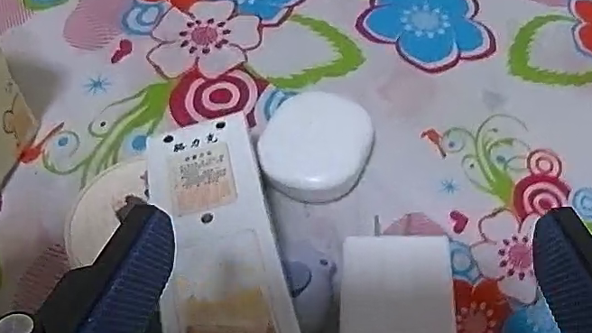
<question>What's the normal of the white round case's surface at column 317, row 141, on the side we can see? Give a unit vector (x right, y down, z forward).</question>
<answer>(-0.14, -0.54, -0.83)</answer>
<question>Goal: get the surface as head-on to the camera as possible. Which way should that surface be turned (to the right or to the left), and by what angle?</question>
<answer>turn it to the right by 7 degrees</answer>
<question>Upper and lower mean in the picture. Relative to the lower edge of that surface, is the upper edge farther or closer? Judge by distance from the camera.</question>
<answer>farther</answer>
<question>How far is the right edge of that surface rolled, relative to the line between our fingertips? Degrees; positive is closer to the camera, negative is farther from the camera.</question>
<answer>4</answer>
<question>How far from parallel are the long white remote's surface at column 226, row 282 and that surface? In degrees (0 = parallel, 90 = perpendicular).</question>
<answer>5 degrees</answer>
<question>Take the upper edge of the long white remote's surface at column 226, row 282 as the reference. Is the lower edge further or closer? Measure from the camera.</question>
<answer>closer</answer>
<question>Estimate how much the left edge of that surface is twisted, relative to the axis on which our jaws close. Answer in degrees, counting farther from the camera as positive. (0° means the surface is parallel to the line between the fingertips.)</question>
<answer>5</answer>
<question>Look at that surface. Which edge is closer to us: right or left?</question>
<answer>the right edge</answer>
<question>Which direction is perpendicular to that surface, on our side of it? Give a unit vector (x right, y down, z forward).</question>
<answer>(-0.16, -0.61, -0.78)</answer>
